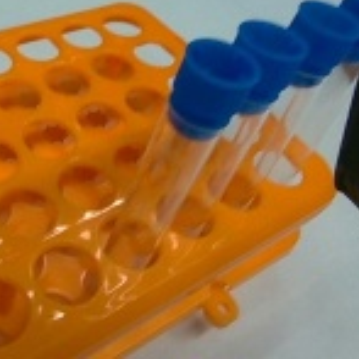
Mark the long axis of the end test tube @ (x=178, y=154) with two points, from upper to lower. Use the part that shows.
(x=231, y=45) and (x=123, y=265)
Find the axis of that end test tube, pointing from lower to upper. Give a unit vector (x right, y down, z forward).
[0.31, -0.59, -0.75]
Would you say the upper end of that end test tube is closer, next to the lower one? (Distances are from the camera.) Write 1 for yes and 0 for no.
1
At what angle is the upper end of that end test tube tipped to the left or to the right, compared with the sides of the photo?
26° right
